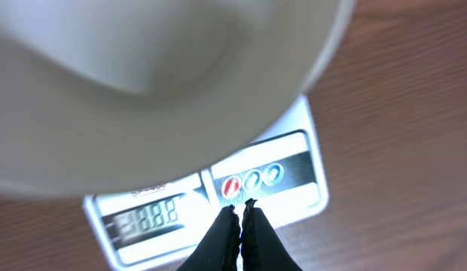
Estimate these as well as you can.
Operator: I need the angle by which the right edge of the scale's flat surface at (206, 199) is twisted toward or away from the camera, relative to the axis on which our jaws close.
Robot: away by 7°
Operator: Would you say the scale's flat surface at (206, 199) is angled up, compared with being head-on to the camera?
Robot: no
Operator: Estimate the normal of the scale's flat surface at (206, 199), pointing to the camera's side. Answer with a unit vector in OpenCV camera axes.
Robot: x=0.09, y=0.16, z=-0.98
